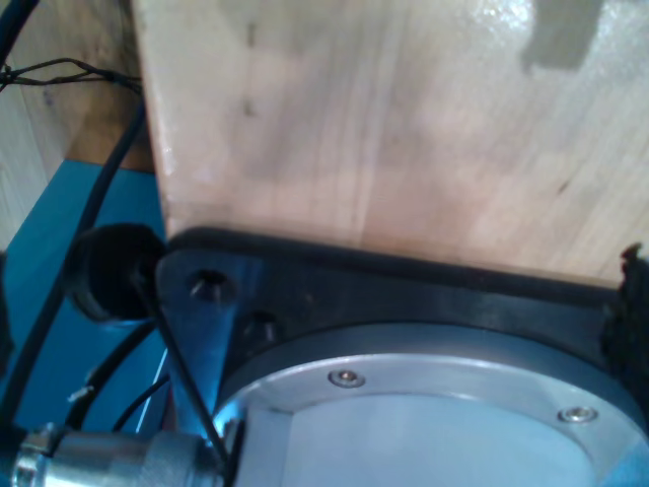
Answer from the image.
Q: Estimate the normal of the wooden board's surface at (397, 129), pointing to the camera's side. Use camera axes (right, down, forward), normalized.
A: [-0.11, 0.71, -0.70]
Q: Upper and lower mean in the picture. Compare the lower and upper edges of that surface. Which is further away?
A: the lower edge
